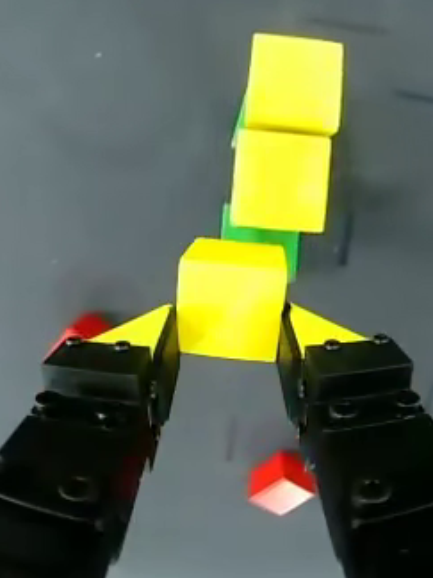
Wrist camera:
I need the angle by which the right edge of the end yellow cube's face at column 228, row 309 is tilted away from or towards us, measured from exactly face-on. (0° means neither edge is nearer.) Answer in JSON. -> {"direction": "towards", "degrees": 5}
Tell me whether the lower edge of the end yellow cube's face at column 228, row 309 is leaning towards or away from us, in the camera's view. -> away
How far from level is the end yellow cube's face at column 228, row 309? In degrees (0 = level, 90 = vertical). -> 3 deg
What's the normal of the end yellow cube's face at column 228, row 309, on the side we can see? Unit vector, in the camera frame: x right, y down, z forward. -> x=-0.11, y=0.32, z=-0.94
